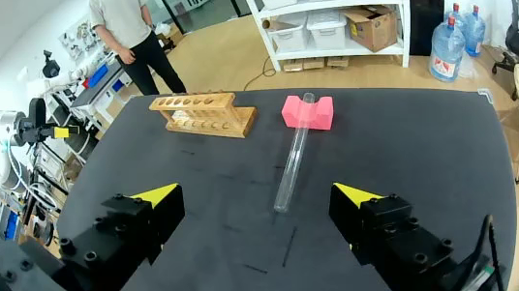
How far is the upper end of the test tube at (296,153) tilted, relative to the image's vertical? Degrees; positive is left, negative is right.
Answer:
-14
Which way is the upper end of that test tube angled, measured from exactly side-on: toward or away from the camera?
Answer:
away
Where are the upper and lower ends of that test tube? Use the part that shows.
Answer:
(309,92) and (280,212)
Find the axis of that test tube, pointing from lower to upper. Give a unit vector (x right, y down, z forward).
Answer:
x=0.29, y=-0.92, z=0.28
